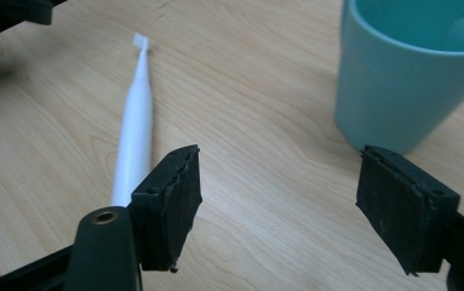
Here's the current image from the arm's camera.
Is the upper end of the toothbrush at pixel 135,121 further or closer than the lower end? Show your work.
Ends: upper 146,35; lower 126,205
Axis, lower to upper (right, down, forward): (-0.13, -0.79, 0.60)
Result: further

